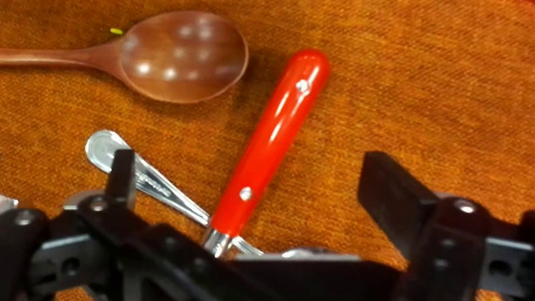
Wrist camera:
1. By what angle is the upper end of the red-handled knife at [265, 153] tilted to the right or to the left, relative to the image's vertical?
right by 28 degrees
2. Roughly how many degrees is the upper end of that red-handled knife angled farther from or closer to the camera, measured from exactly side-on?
closer by 4 degrees
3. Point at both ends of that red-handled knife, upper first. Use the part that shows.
[319, 51] and [211, 253]
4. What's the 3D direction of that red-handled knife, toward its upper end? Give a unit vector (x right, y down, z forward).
[0.47, -0.88, -0.05]
